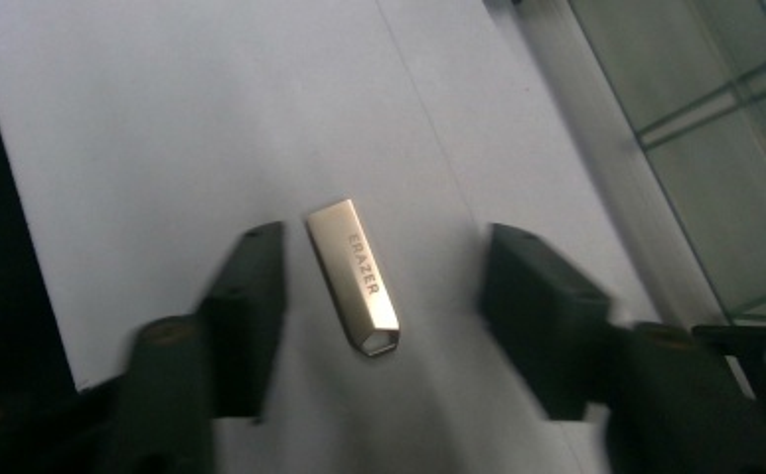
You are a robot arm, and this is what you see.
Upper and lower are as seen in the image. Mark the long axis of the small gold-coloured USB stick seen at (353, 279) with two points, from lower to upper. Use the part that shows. (383, 354) and (324, 207)
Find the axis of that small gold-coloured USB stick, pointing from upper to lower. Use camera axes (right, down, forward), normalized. x=0.38, y=0.91, z=-0.18
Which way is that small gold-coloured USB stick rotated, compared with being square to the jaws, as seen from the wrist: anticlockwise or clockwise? anticlockwise
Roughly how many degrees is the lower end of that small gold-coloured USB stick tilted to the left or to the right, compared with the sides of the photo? 22° to the right
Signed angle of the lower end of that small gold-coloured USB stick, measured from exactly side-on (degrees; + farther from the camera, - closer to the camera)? -7
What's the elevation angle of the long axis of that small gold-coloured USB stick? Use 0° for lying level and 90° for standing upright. 6°
